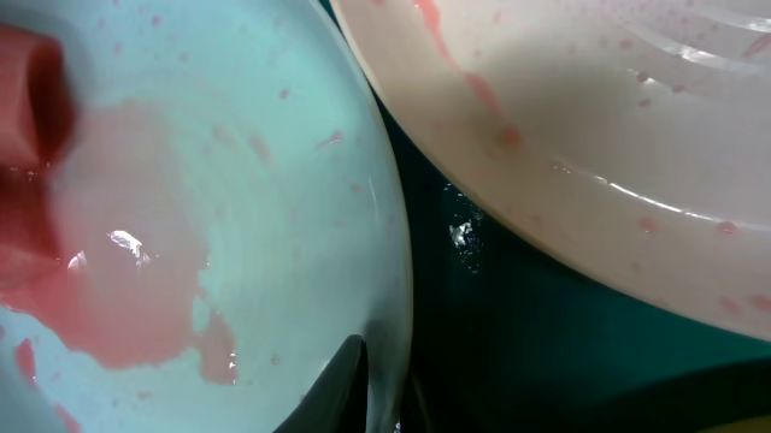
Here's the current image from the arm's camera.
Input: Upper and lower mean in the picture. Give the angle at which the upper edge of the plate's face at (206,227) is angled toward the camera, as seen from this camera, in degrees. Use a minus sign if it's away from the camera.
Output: 5
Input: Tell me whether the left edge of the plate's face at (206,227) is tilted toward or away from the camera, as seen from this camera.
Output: away
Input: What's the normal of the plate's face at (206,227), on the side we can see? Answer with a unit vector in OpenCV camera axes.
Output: (-0.30, 0.04, -0.95)
